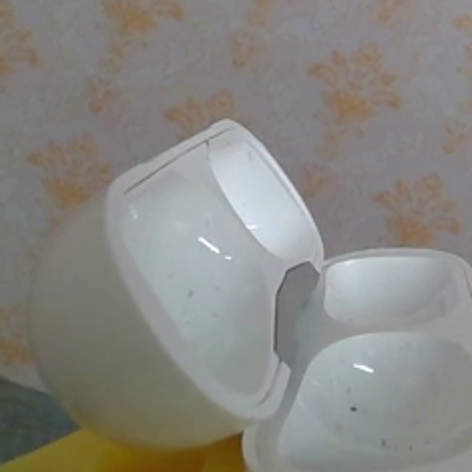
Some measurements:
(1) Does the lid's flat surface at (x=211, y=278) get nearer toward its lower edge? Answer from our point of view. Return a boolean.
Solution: True
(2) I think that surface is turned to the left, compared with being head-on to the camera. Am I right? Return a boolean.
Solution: False
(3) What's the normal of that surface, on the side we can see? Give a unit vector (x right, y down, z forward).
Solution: [0.73, -0.54, -0.42]
